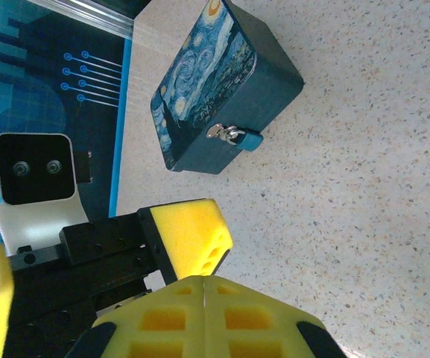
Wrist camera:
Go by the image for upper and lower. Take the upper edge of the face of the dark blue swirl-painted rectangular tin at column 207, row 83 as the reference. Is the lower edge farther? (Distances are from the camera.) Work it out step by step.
Normal (right, down, forward): (-0.77, -0.09, -0.63)
Result: Nope
